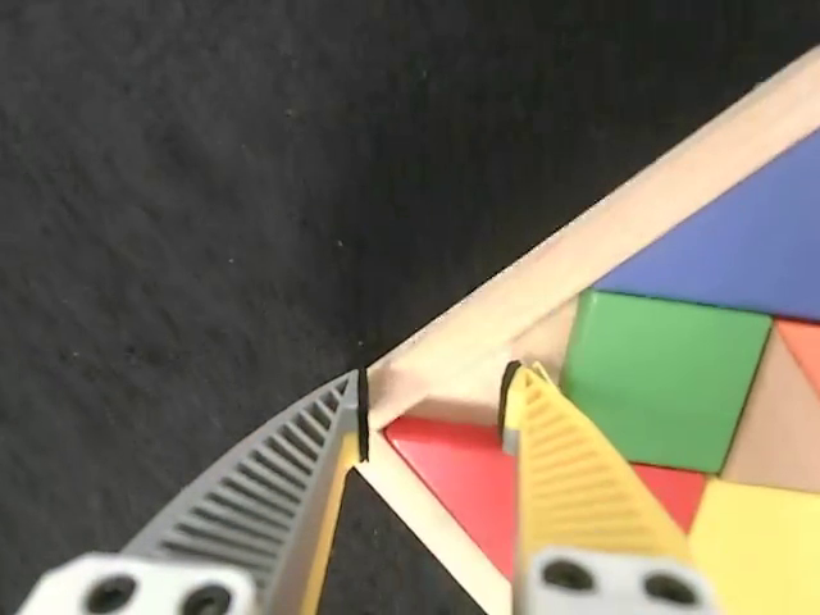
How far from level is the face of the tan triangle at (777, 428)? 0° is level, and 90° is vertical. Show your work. Normal (right, down, forward): (-0.04, 0.33, -0.94)
Up: (-0.02, 0.33, -0.94)
Result: 1°
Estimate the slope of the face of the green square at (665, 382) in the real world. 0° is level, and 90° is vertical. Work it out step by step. Normal (right, down, forward): (-0.03, 0.31, -0.95)
Up: (-0.02, 0.33, -0.94)
Result: 1°
